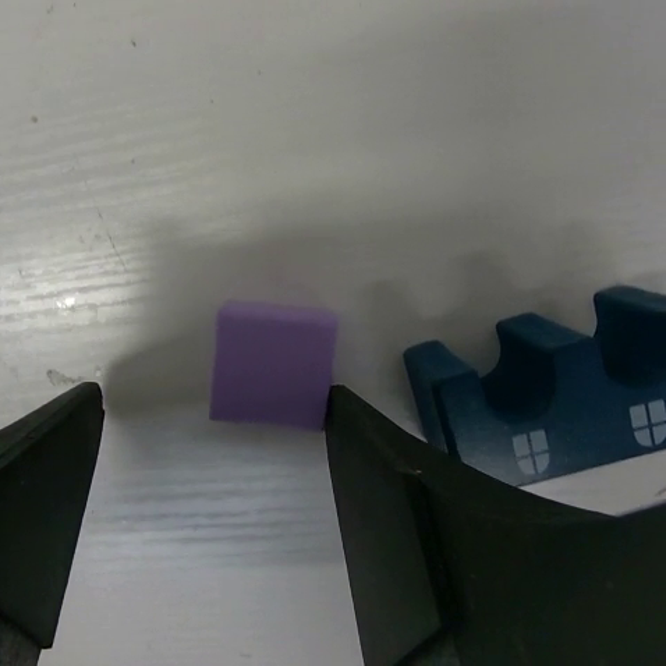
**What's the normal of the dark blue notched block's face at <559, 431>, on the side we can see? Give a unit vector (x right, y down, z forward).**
(0.09, 0.20, -0.97)

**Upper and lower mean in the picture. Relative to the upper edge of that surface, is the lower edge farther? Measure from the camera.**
yep

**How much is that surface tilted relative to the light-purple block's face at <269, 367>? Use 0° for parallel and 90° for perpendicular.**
3°

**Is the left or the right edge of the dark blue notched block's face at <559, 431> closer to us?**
the left edge

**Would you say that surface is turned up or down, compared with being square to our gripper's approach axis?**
up

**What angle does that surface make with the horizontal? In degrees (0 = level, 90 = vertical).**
1°

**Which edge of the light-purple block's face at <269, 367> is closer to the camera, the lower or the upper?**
the upper edge

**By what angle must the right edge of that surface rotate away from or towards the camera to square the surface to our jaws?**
turn it away from the camera by 8°

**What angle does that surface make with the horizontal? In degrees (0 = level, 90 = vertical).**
4°

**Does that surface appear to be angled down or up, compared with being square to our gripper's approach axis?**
up

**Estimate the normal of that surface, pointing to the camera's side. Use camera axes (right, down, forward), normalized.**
(0.03, 0.21, -0.98)

